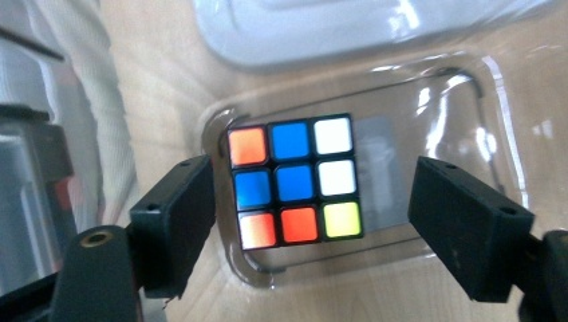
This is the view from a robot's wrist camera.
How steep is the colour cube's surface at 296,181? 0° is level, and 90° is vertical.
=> 2°
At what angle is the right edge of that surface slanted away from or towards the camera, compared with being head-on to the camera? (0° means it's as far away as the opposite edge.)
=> 0°
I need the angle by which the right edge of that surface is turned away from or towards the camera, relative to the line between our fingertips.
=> 3° towards the camera
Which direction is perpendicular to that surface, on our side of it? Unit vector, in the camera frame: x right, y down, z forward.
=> x=-0.05, y=0.03, z=-1.00
